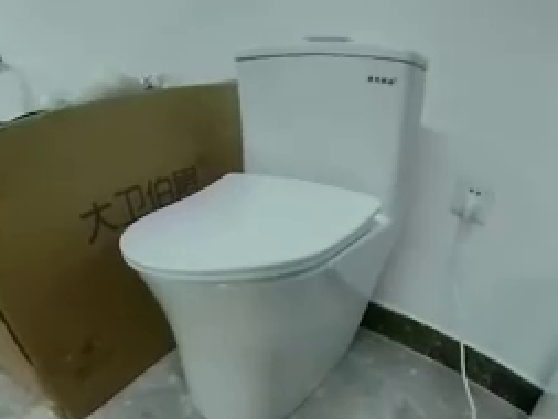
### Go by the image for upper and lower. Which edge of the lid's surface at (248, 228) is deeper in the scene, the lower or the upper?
upper

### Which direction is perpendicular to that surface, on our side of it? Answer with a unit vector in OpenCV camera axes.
x=0.01, y=-0.95, z=-0.32

